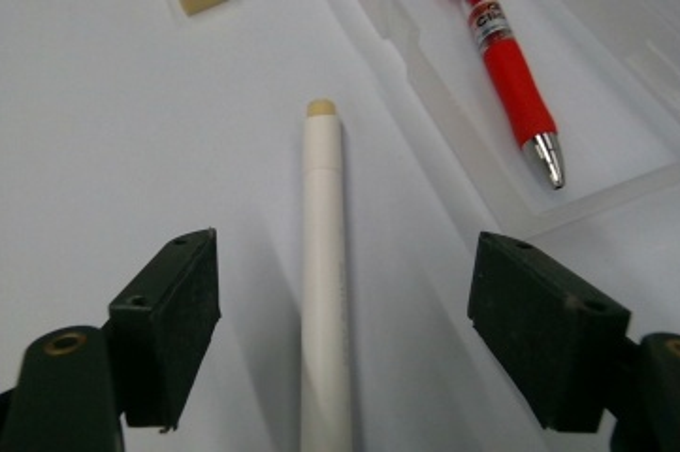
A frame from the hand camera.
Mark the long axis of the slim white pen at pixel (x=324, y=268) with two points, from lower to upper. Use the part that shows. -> (x=325, y=451) and (x=322, y=100)
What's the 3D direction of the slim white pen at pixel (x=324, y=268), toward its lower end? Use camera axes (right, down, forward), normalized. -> (0.02, 0.92, -0.38)
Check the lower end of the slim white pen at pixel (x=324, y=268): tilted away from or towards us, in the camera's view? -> Towards.
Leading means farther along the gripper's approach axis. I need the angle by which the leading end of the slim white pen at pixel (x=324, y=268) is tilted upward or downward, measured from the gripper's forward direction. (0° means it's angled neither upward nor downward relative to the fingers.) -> 50° up.
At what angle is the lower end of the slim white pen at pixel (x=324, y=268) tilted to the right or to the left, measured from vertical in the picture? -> 0°.
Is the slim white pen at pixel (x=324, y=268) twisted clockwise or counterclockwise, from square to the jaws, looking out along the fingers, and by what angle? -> 1° CW.
